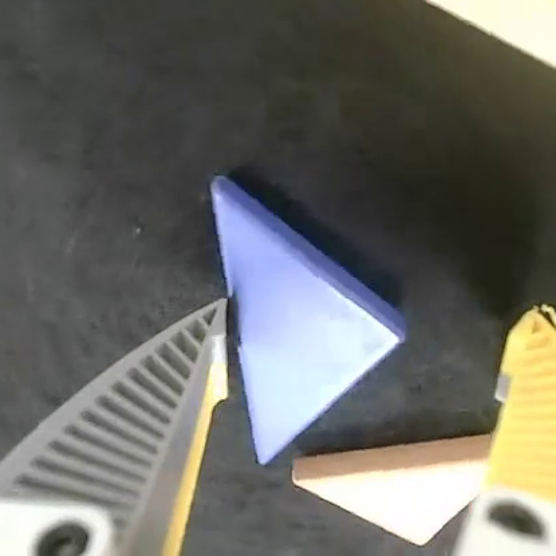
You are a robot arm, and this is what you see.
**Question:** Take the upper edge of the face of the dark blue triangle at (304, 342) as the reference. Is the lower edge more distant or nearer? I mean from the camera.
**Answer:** More distant.

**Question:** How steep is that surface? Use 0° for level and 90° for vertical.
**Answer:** 4 degrees.

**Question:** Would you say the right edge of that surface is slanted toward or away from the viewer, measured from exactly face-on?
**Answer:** Toward.

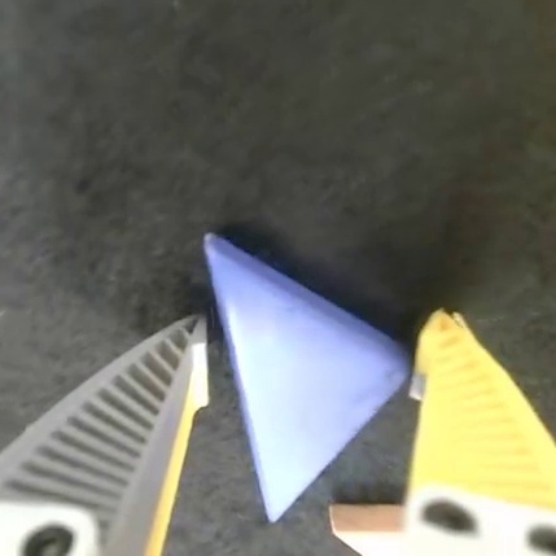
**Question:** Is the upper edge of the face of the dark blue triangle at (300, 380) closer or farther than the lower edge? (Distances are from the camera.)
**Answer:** Closer.

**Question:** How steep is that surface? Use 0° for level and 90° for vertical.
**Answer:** 6 degrees.

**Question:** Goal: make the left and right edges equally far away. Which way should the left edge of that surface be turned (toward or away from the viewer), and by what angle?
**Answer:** Turn it away from the viewer by 5 degrees.

